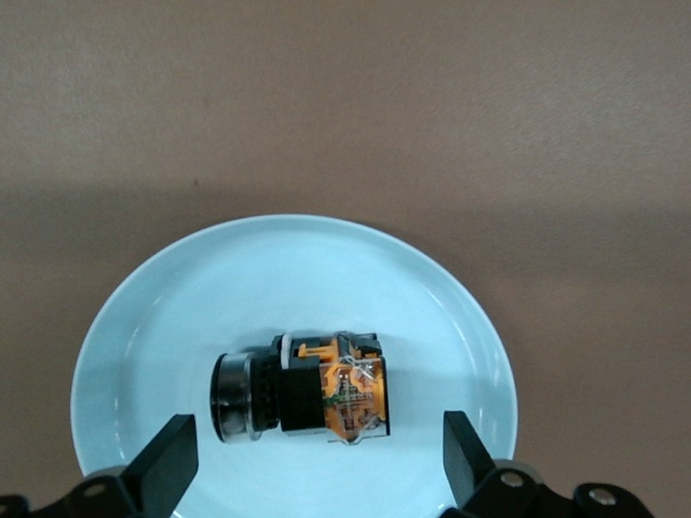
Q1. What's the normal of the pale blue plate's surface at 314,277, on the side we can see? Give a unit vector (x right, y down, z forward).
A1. x=0.00, y=0.20, z=-0.98

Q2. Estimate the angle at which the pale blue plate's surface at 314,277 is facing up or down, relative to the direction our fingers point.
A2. 7 degrees down

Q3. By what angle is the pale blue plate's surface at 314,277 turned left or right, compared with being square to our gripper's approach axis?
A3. 0 degrees

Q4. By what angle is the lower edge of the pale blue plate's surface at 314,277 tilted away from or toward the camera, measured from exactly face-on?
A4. 14 degrees away

